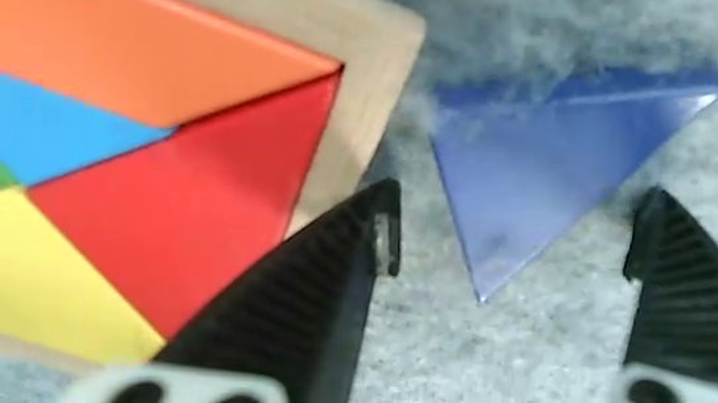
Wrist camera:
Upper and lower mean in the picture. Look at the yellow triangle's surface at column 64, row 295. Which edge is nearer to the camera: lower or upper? the upper edge
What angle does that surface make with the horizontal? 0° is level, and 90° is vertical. 1°
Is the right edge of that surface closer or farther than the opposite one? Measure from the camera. closer
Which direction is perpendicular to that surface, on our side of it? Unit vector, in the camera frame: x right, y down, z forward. [-0.18, 0.67, -0.72]
